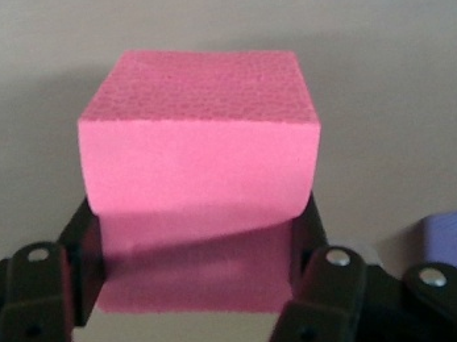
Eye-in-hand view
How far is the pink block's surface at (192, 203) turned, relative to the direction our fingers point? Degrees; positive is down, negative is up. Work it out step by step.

Normal (right, down, forward): [0.02, 0.53, -0.85]
Fingers: [0.01, -0.34, 0.94]
Result: 12

